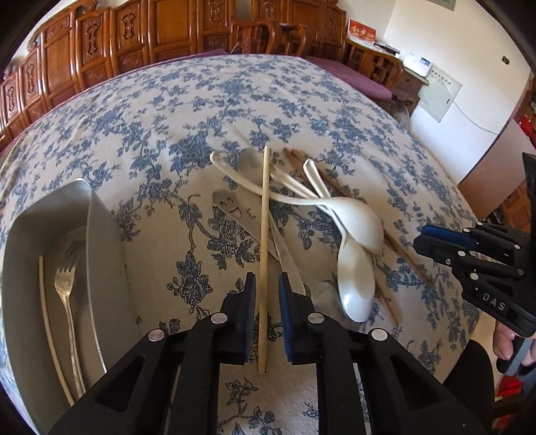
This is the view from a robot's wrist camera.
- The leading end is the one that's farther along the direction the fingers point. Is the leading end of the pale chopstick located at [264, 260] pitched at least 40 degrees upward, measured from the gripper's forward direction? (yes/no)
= Yes
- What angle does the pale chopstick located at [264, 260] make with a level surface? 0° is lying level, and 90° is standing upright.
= 4 degrees
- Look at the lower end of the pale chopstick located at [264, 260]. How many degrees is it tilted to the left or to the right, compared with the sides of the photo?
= 1 degree to the left
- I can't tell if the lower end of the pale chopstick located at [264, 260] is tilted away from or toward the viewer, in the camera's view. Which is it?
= Toward the viewer
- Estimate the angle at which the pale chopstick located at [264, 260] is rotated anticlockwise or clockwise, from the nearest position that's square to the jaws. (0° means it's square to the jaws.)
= 1 degree clockwise
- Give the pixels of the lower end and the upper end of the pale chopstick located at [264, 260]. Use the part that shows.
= [261, 373] and [266, 146]
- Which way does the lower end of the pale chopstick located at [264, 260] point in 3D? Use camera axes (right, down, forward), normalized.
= (-0.01, 0.87, -0.49)
